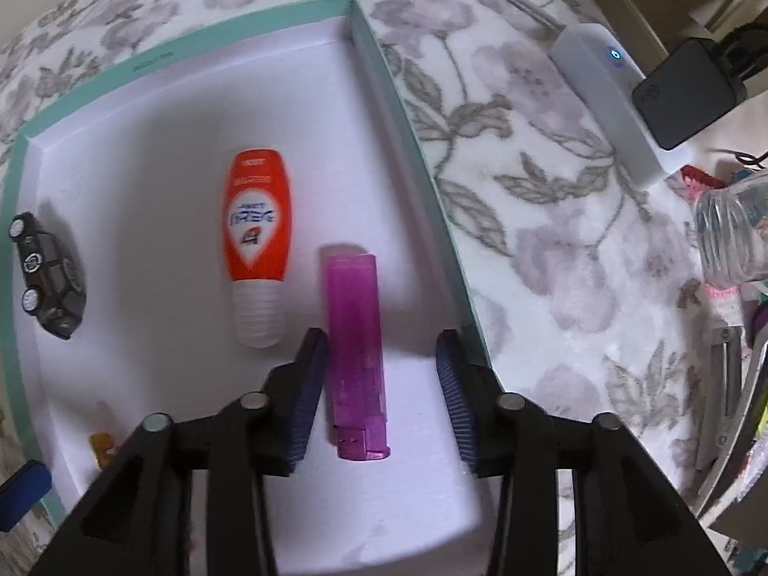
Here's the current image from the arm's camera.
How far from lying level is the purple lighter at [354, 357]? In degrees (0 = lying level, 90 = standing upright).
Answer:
1°
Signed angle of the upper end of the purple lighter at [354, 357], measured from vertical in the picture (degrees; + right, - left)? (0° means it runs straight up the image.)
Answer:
-4
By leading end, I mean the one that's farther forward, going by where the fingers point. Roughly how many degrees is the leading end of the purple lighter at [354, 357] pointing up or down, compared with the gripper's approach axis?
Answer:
61° up
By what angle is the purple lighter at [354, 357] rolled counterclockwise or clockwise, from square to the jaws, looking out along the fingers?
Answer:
5° counterclockwise
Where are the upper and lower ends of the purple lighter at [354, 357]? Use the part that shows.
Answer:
[348, 251] and [362, 461]
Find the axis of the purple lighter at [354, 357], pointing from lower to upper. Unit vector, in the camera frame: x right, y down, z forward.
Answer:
[-0.07, -0.99, 0.13]
